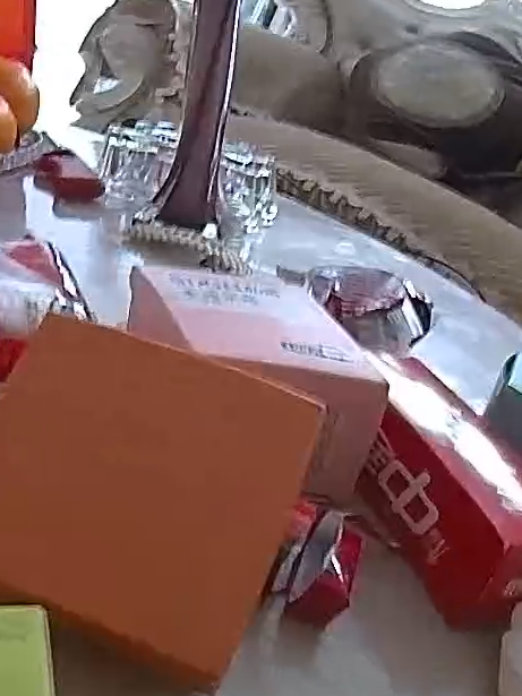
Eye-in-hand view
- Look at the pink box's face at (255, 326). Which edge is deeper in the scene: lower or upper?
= The upper edge
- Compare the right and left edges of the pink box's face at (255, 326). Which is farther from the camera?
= The right edge
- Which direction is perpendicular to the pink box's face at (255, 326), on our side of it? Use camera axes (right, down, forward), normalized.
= (0.22, -0.89, -0.39)
